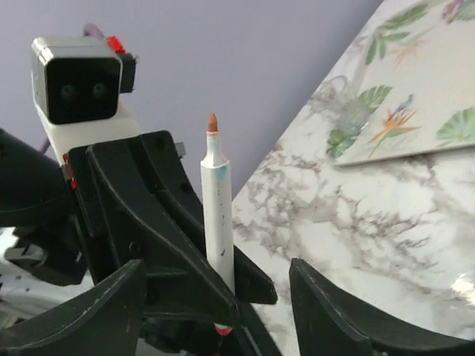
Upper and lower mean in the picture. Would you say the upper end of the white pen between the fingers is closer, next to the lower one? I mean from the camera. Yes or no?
yes

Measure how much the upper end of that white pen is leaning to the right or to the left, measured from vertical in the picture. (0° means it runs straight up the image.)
4 degrees left

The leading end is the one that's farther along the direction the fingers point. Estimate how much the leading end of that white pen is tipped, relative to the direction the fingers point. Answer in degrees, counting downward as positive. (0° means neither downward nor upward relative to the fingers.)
-63

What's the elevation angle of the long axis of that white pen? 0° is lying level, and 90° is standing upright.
40 degrees

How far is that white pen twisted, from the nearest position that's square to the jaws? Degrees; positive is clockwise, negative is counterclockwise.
-2

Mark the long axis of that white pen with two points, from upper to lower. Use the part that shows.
(211, 113) and (223, 292)

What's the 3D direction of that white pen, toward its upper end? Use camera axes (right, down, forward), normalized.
(-0.04, -0.96, -0.28)

